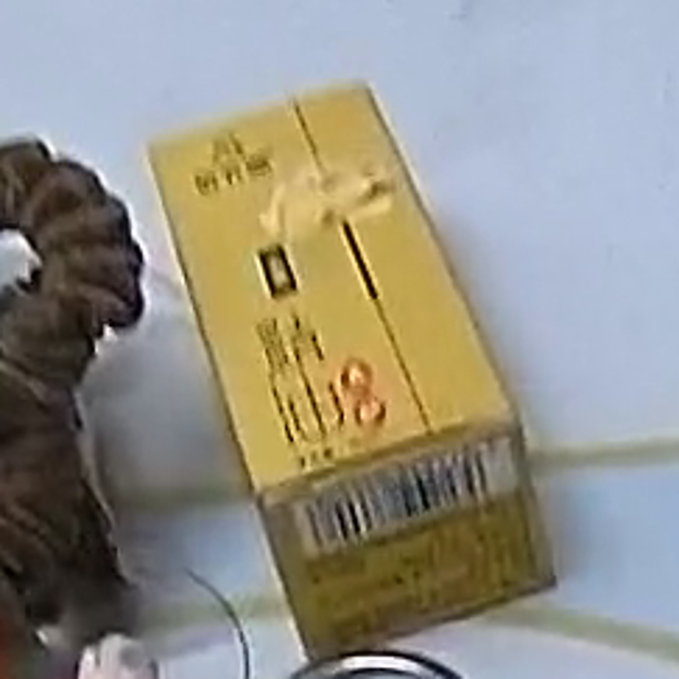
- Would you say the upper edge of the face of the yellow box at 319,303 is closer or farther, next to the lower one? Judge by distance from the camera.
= Farther.
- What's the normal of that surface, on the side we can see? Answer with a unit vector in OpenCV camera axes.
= x=-0.19, y=-0.72, z=-0.67
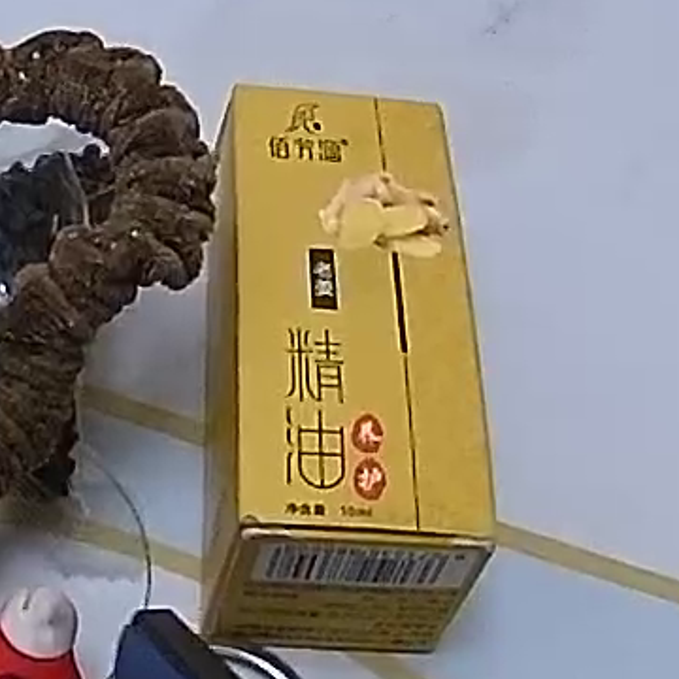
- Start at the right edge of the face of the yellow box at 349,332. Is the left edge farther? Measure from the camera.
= No.
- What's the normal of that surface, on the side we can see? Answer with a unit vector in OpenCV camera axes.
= x=0.20, y=-0.59, z=-0.78
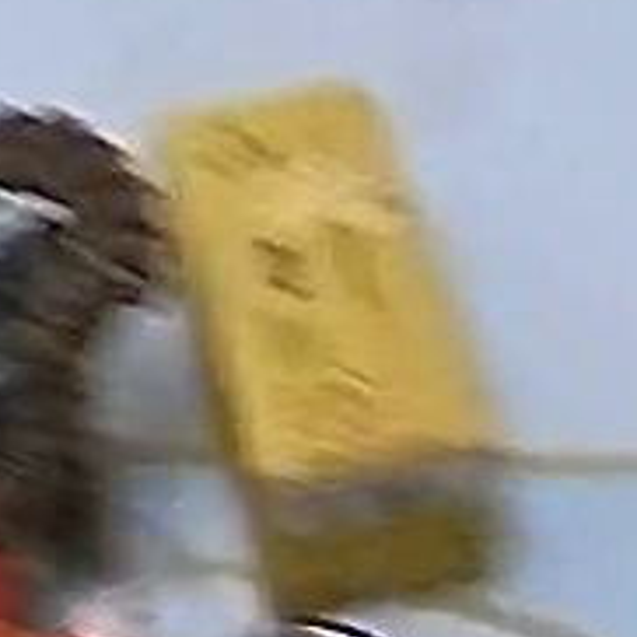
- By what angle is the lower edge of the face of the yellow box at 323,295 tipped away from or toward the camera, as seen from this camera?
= 43 degrees toward.
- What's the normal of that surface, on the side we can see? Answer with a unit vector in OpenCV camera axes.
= x=-0.03, y=-0.68, z=-0.74
